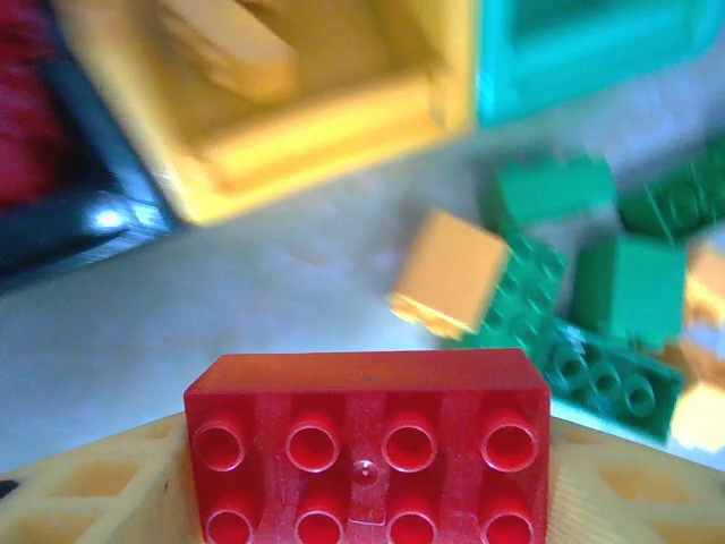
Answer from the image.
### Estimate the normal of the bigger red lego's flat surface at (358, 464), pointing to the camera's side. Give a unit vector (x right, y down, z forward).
x=-0.04, y=0.15, z=-0.99

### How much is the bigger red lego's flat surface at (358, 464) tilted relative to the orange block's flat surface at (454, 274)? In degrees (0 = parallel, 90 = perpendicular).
17 degrees

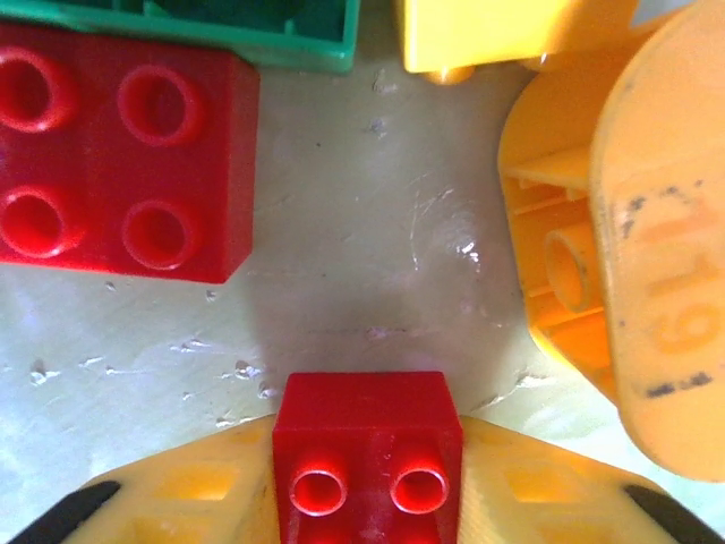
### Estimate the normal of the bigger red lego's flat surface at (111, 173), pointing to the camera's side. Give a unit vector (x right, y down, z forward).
x=0.06, y=0.28, z=-0.96

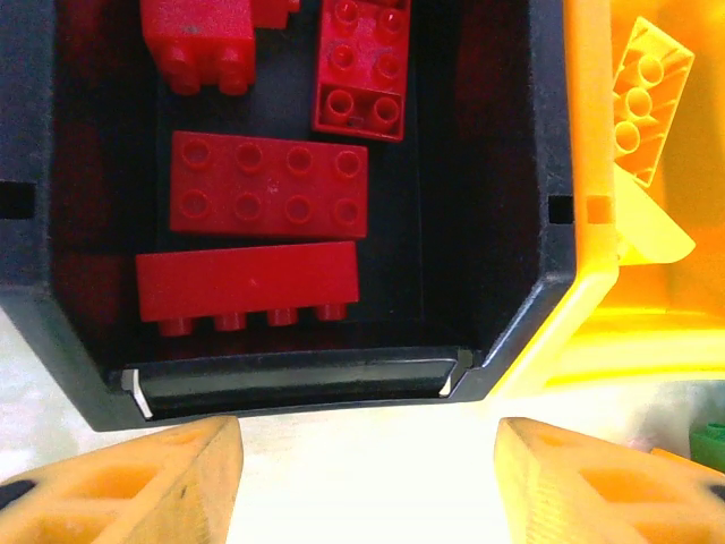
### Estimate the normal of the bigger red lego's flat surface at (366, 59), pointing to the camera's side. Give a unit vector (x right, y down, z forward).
x=0.21, y=-0.03, z=-0.98

